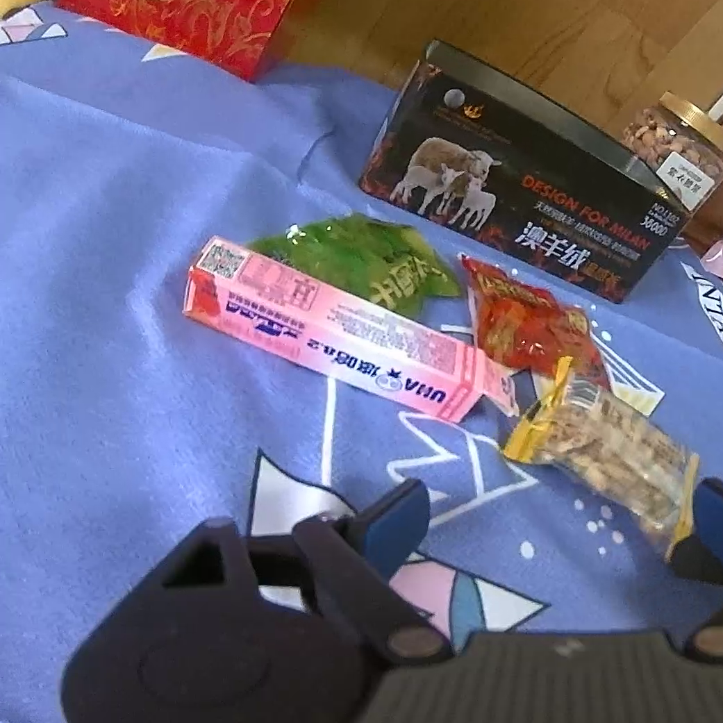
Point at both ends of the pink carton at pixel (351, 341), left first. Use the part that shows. (189, 270) and (518, 409)
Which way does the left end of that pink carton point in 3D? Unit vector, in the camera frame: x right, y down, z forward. [-0.92, -0.37, -0.14]
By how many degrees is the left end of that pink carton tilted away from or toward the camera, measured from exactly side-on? Toward the camera by 7 deg
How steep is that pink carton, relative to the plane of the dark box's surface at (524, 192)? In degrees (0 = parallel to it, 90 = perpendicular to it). 4 deg
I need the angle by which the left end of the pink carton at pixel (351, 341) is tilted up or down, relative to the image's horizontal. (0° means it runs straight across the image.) Up by 23 deg
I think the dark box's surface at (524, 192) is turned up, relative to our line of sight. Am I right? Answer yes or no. No
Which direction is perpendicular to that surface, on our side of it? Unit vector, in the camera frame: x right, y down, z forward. [-0.07, 0.67, -0.74]
